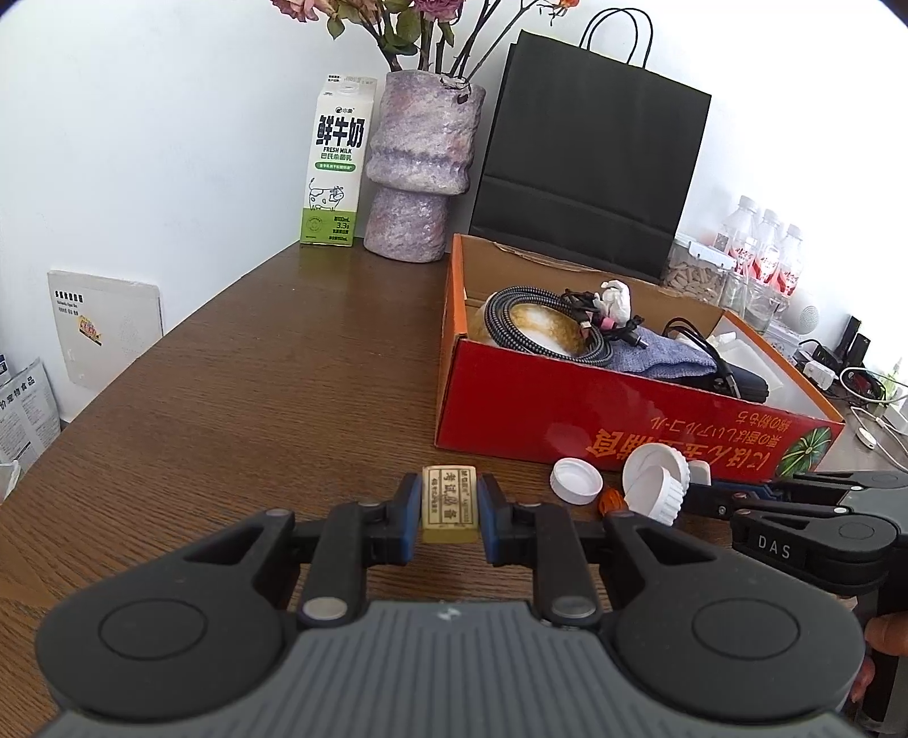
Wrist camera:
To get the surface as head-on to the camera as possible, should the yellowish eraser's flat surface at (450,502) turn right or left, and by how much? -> turn it right by 6°
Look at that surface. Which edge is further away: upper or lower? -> upper
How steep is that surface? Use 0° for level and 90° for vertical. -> 21°
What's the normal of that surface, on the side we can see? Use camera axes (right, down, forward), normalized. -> [-0.09, -0.70, -0.71]
